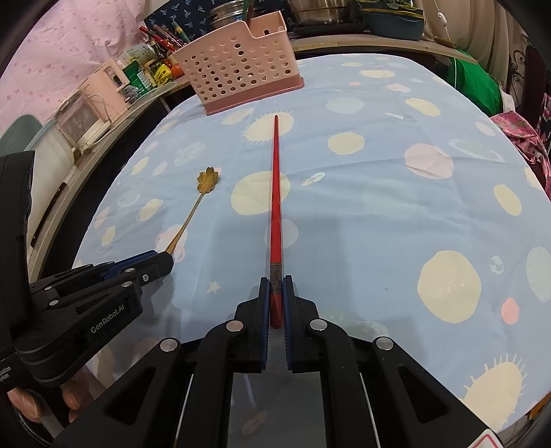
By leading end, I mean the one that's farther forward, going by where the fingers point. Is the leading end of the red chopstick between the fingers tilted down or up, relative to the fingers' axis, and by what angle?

41 degrees up.

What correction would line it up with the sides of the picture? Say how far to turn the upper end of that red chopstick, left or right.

0 degrees.

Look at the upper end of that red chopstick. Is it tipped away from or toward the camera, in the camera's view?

Away.

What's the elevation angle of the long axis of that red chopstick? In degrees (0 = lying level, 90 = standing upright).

1 degree.

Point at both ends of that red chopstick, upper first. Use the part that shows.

(276, 114) and (276, 328)

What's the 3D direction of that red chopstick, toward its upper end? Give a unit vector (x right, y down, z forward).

[0.00, -0.81, 0.59]

